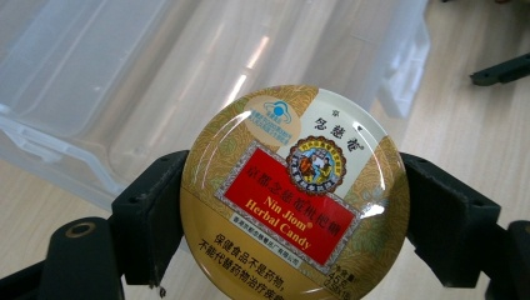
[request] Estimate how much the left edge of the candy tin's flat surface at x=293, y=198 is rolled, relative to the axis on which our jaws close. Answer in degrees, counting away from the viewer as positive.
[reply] 0
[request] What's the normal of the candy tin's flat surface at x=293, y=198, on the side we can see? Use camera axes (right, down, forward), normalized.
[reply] [0.00, -0.08, -1.00]
